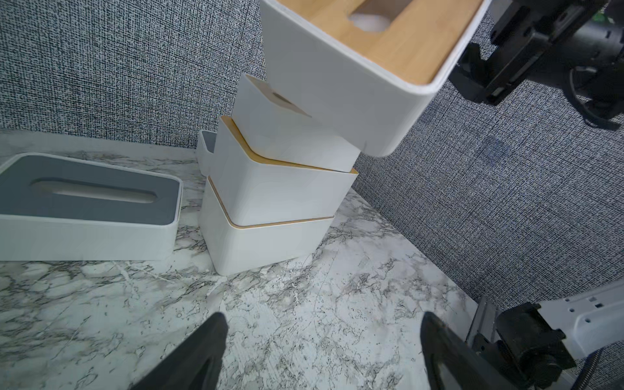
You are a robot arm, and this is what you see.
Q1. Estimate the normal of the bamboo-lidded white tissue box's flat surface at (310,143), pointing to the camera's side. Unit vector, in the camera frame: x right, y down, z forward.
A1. [0.48, 0.62, -0.62]

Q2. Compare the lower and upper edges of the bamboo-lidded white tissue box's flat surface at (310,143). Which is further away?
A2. Lower

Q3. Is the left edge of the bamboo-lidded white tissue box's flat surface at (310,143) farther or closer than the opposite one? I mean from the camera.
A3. Closer

